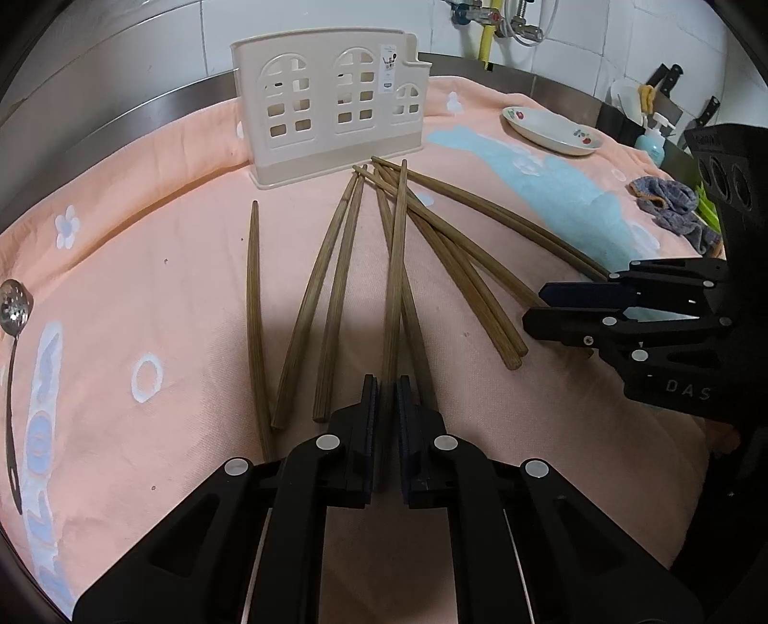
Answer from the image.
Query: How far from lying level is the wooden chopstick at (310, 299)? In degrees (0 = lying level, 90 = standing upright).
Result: 0 degrees
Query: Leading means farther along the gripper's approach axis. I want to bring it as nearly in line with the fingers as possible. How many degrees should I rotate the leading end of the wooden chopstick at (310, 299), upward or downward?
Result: turn it 36 degrees downward
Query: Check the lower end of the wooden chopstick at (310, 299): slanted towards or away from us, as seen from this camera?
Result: towards us
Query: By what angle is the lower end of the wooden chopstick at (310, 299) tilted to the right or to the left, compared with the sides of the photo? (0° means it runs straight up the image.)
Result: 17 degrees to the left
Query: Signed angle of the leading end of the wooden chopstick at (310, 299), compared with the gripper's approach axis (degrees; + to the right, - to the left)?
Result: 5
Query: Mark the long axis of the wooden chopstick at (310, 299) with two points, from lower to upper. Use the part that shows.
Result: (277, 428) and (354, 173)
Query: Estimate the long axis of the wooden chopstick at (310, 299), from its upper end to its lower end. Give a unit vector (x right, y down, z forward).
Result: x=-0.08, y=0.78, z=-0.62
